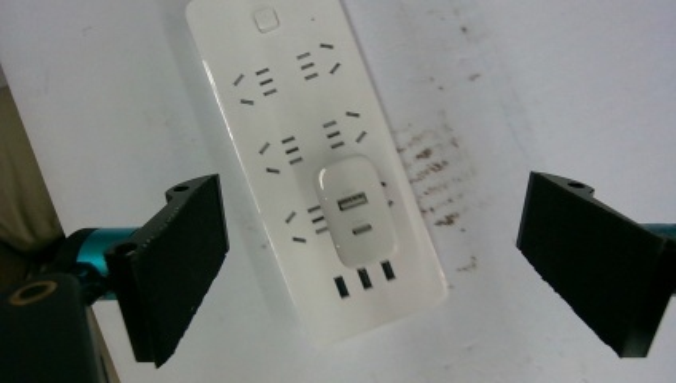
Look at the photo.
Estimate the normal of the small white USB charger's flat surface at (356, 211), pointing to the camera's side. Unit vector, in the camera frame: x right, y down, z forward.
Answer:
x=0.00, y=-0.01, z=-1.00
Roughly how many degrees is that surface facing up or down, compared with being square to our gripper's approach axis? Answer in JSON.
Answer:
{"direction": "up", "degrees": 18}
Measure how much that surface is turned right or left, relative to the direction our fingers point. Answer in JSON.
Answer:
{"direction": "none", "degrees": 0}
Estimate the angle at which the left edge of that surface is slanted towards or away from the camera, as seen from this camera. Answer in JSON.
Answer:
{"direction": "towards", "degrees": 3}
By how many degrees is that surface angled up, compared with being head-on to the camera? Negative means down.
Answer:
-3
